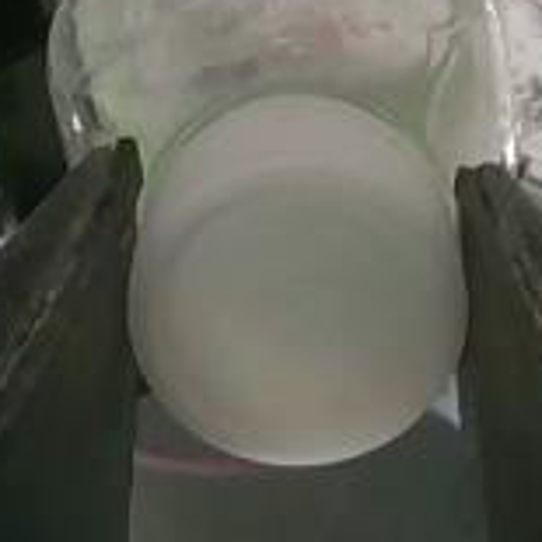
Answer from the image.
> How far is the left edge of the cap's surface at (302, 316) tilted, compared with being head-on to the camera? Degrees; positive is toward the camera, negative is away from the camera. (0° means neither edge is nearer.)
2
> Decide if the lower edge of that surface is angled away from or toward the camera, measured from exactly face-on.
away from the camera
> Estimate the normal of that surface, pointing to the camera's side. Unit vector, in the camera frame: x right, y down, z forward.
[0.00, 0.37, -0.93]
